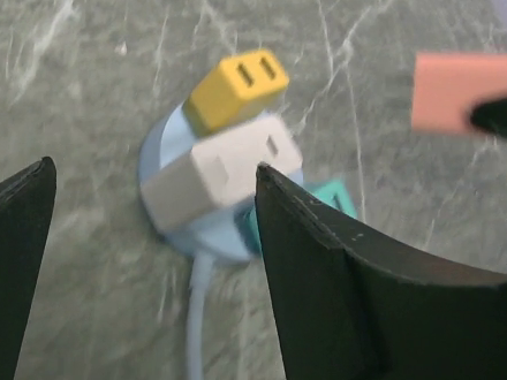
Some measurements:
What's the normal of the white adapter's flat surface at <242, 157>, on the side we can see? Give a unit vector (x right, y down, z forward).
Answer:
x=0.58, y=-0.26, z=-0.77
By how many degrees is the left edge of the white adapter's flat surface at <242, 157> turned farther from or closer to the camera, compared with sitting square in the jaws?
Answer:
closer by 26°
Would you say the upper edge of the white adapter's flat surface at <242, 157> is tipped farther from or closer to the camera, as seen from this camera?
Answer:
farther
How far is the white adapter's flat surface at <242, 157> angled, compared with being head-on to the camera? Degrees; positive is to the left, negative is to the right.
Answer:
-36
